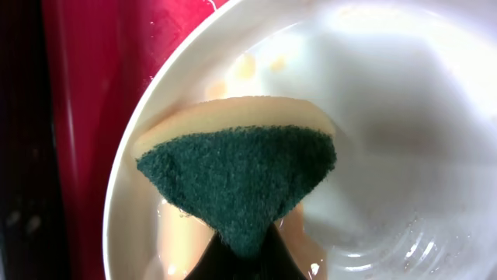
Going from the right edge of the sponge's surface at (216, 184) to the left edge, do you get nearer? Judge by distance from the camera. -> No.
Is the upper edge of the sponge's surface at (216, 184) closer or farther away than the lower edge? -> Closer.
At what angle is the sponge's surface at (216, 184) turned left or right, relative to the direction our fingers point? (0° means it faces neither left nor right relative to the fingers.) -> 8 deg left.
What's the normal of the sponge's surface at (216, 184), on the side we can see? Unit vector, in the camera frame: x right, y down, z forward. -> (-0.13, 0.09, -0.99)
